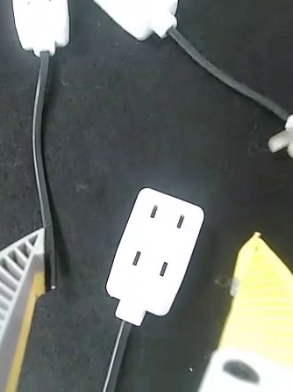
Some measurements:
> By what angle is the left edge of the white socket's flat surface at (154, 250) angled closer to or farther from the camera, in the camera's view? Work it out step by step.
Normal (right, down, forward): x=0.06, y=-0.21, z=-0.98
Result: 5 degrees closer
